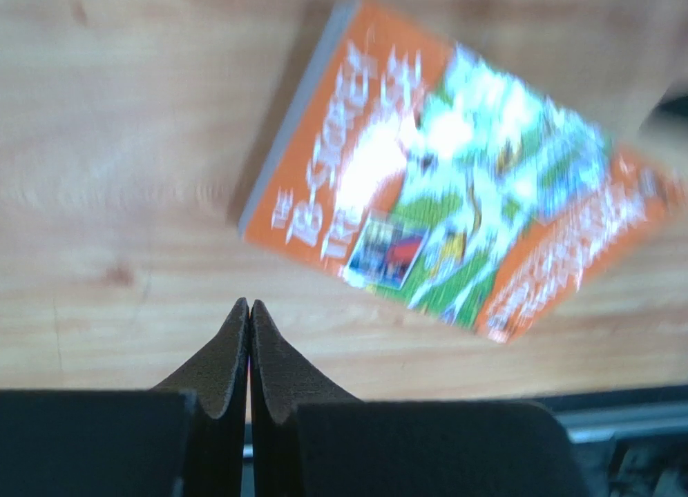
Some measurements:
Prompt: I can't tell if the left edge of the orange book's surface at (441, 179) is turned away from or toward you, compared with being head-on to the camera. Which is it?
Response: Toward me.

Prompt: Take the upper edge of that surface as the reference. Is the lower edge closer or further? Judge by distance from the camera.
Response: Further.

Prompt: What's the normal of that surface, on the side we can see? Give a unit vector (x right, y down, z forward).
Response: (0.22, 0.46, -0.86)

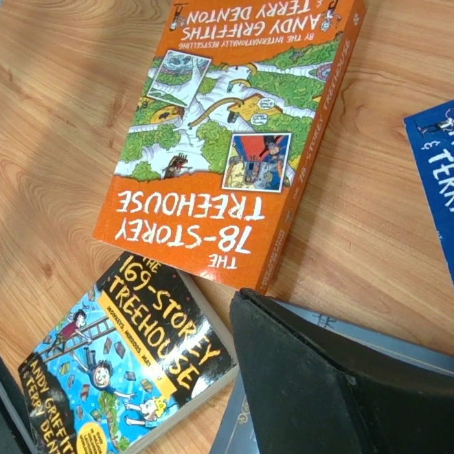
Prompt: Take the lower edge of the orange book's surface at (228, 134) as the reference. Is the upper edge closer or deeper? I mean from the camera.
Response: Deeper.

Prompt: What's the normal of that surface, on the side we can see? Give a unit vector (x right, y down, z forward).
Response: (-0.33, -0.22, -0.92)

